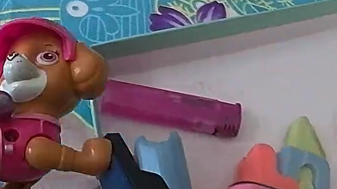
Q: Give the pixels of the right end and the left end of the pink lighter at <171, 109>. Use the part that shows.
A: <240, 124> and <101, 94>
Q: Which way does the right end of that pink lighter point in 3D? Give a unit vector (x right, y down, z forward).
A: [0.98, 0.21, 0.06]
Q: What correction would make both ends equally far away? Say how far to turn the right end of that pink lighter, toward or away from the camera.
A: turn it toward the camera by 5 deg
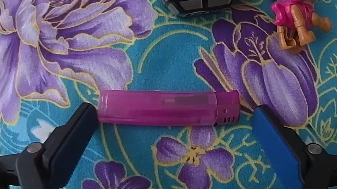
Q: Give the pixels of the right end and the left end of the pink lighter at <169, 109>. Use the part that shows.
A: <240, 106> and <97, 107>
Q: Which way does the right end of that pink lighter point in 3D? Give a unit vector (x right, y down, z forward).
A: [1.00, -0.01, -0.02]
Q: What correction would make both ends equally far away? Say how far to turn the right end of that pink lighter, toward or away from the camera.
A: turn it away from the camera by 1 deg
